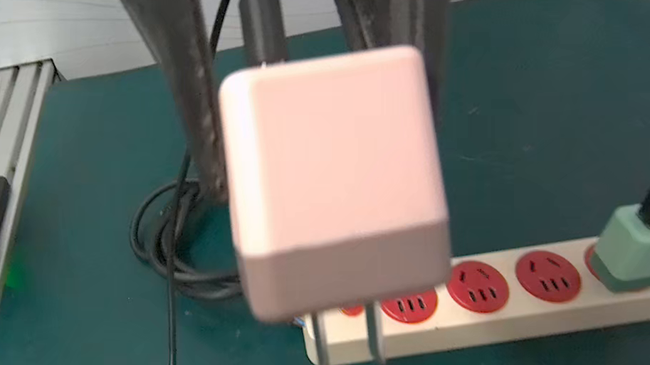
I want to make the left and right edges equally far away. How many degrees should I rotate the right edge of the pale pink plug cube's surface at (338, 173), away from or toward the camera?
turn it toward the camera by 15°
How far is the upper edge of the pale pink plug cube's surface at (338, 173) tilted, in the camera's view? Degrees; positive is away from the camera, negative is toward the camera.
6
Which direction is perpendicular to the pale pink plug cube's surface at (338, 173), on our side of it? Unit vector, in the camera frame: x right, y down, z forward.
(0.24, -0.08, -0.97)
